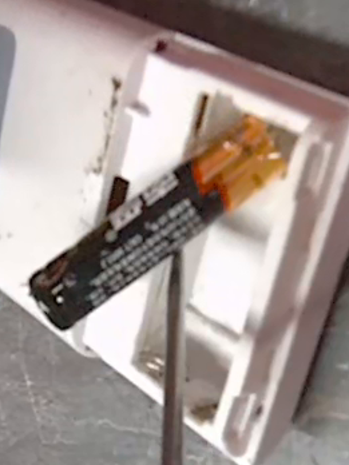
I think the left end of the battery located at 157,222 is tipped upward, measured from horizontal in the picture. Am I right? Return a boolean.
False

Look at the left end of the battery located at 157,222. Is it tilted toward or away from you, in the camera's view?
Away

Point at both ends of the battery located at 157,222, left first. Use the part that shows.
41,311 and 275,132

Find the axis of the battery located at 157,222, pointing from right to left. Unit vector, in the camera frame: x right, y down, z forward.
x=-0.79, y=0.55, z=0.27

